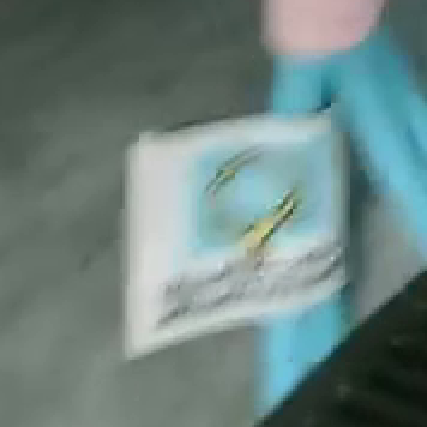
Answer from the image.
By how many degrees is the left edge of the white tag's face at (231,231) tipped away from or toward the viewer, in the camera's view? away from the viewer by 7°
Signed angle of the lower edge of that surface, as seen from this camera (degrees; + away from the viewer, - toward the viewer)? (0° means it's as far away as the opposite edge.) 8
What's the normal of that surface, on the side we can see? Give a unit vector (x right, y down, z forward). (-0.14, 0.12, -0.98)
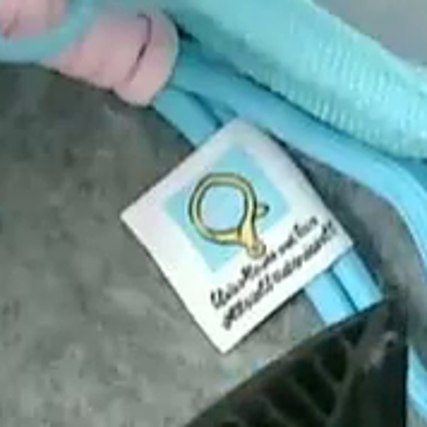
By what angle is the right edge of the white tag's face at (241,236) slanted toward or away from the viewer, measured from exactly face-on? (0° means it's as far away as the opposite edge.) toward the viewer by 6°
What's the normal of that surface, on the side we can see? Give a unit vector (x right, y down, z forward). (-0.13, 0.01, -0.99)
